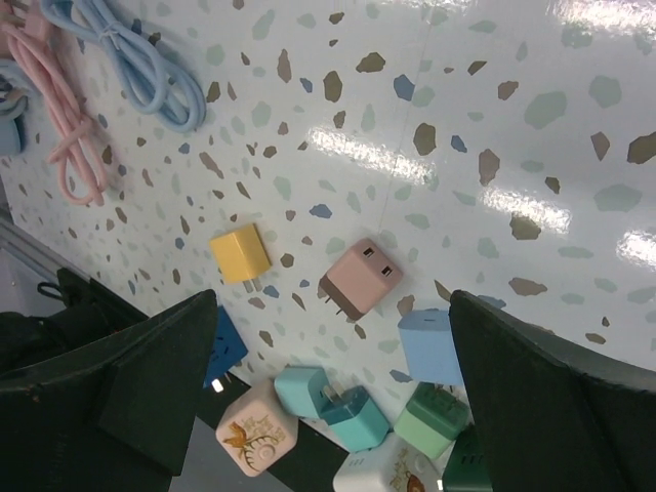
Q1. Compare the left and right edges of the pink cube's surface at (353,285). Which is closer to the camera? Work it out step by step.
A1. Normal (right, down, forward): x=-0.50, y=0.32, z=-0.80
Result: the right edge

